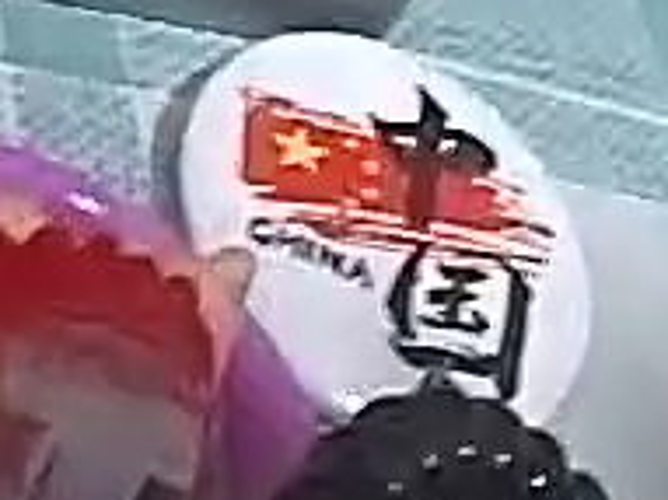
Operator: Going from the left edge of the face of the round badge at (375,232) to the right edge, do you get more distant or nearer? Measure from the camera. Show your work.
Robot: Normal (right, down, forward): [0.48, -0.49, -0.73]
Result: more distant
